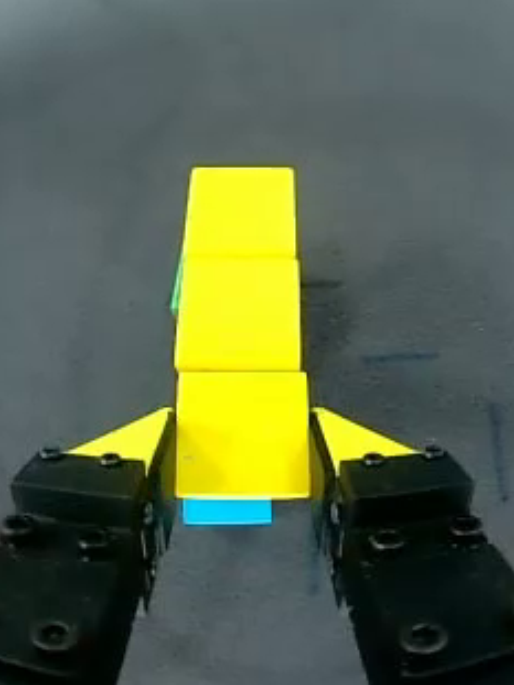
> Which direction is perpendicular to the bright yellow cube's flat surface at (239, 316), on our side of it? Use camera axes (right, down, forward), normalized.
[0.02, -0.15, -0.99]
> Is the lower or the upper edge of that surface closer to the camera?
The lower edge
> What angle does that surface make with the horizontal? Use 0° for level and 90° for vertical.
10°
